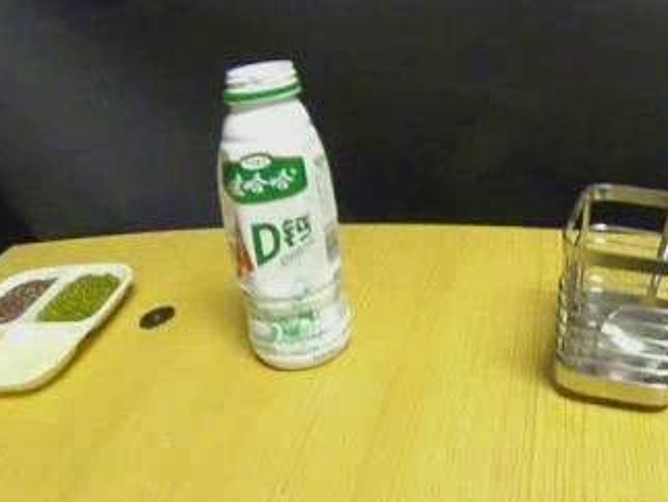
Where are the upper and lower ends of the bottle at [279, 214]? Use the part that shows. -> [261, 62] and [308, 366]
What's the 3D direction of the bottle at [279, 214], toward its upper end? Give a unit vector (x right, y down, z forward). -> x=-0.13, y=-0.94, z=-0.33
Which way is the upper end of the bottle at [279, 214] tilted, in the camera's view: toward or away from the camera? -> toward the camera
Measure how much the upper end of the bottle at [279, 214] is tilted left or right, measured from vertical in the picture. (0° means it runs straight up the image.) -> 9° left
